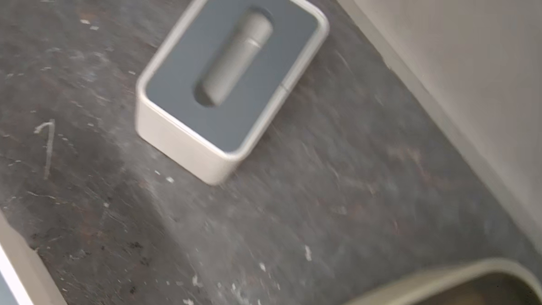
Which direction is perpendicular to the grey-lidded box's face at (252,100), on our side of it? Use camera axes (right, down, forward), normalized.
x=0.40, y=-0.43, z=-0.81
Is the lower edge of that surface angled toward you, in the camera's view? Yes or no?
yes
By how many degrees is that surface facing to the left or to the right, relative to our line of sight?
to the right by 23°
